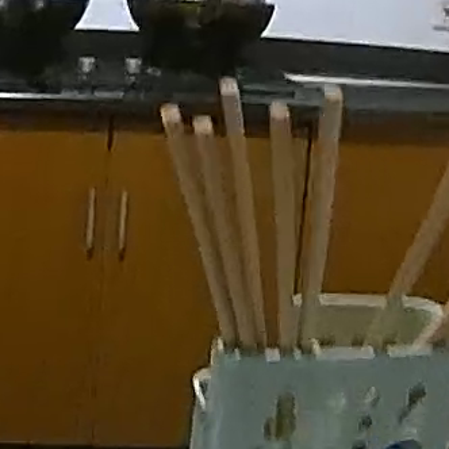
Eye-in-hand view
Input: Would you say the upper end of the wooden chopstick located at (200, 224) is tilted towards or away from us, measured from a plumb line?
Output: Towards.
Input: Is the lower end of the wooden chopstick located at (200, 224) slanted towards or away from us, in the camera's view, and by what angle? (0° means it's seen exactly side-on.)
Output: Away by 40°.
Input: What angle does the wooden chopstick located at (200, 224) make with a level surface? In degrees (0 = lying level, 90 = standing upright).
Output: 60°.
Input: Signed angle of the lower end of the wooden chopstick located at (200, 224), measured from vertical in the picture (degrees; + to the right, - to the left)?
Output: 14
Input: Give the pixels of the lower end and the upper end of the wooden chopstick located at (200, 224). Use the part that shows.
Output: (230, 346) and (167, 102)
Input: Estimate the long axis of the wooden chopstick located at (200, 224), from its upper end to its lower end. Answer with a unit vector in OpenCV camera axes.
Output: x=0.18, y=0.76, z=0.63
